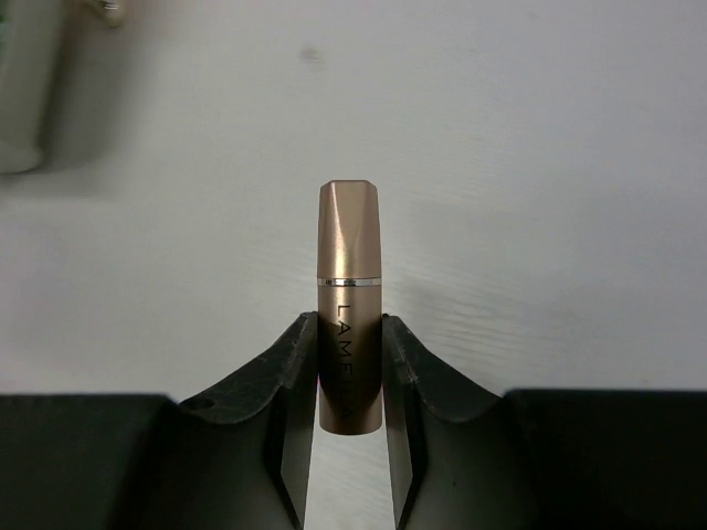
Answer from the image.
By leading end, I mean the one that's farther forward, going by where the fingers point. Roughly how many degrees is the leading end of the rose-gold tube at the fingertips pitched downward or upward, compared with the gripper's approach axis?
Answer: 35° up
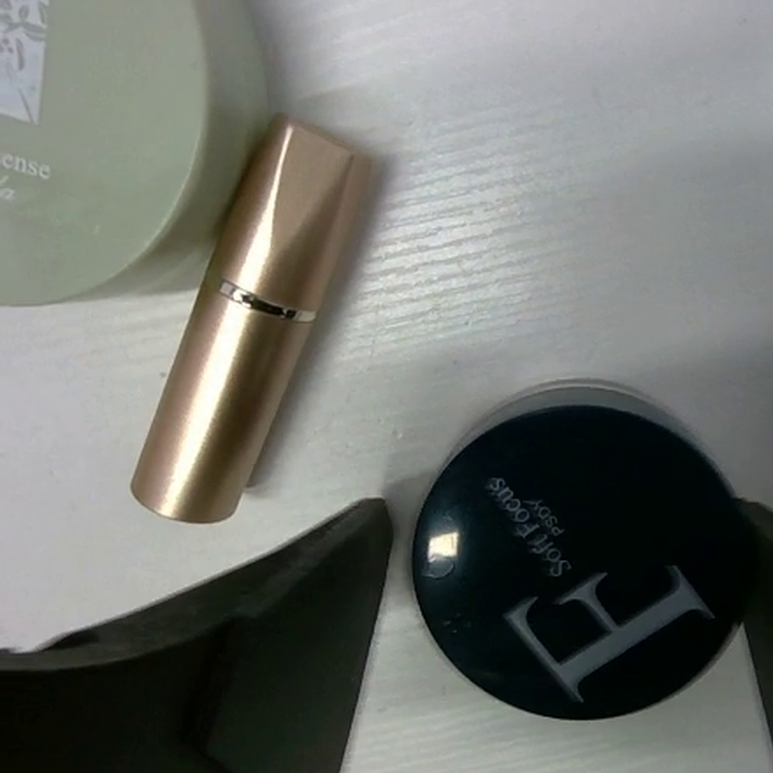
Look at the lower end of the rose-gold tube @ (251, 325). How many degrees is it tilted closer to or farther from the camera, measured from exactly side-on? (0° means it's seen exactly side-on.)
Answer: 19° farther
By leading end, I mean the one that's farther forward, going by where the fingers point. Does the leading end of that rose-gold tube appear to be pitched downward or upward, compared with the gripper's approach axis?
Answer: up
